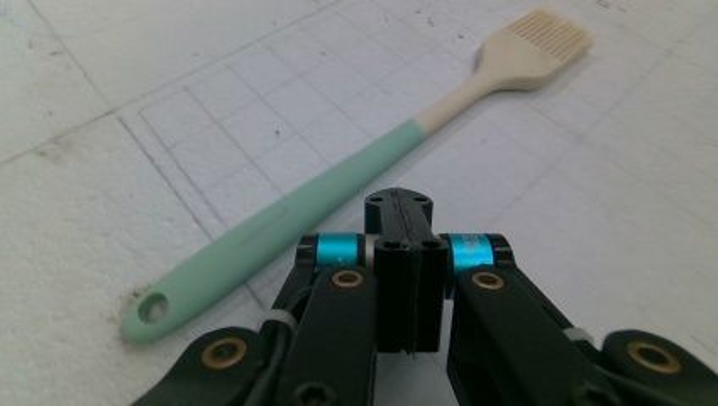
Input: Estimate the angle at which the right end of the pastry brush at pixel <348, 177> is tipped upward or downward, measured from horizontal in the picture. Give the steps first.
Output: Ends: right <578, 16>; left <122, 336>
Result: Up by 35 degrees.
